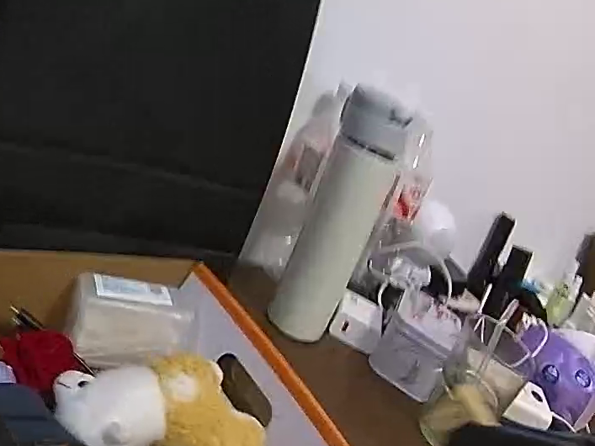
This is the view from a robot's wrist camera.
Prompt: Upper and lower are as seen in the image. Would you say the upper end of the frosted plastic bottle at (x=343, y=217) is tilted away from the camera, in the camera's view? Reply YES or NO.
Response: NO

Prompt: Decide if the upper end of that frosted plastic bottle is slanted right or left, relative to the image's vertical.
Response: Right.

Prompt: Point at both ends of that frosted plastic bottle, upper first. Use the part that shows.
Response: (x=386, y=94) and (x=290, y=336)

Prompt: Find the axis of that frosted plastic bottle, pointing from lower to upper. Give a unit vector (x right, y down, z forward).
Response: (0.37, -0.88, -0.29)

